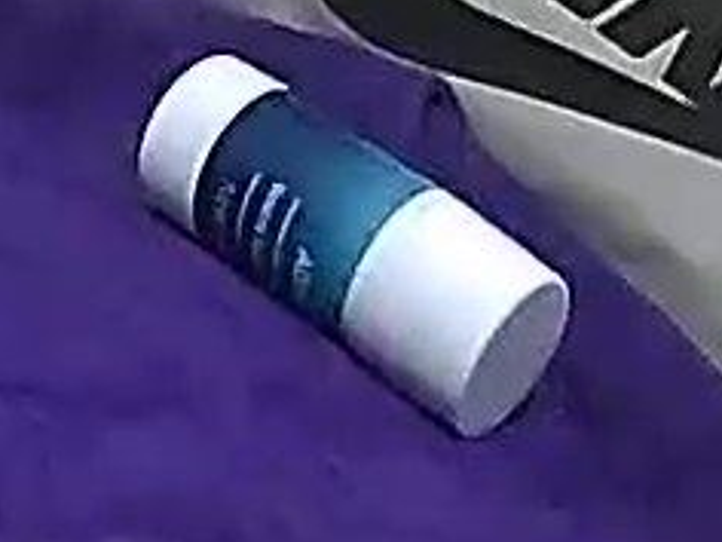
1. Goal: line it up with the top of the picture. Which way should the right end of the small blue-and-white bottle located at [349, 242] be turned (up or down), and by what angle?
Turn it 35 degrees up
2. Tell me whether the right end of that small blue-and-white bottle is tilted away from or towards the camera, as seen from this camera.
Towards the camera
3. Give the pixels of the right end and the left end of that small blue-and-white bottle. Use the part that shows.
[538, 386] and [151, 110]
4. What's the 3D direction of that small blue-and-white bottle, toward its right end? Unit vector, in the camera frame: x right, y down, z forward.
[0.76, 0.52, -0.38]
